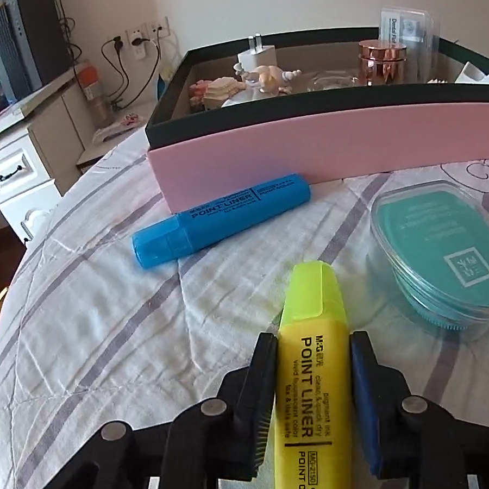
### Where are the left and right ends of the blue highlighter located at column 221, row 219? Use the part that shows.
column 134, row 256 and column 309, row 186

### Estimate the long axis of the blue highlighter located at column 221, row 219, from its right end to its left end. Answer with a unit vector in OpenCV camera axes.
x=-0.91, y=0.38, z=-0.19

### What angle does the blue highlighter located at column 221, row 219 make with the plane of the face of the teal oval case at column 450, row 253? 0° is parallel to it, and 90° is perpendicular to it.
4°.

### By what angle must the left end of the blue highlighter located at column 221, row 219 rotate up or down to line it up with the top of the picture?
Turn it 22° up.

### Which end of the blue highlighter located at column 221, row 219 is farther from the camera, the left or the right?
The right end.

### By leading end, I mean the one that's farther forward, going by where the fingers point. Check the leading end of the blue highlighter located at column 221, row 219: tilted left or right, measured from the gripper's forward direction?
Right.

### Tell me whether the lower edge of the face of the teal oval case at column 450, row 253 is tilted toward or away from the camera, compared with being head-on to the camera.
Toward the camera.

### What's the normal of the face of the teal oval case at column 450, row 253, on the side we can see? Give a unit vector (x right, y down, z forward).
x=-0.22, y=-0.69, z=-0.69

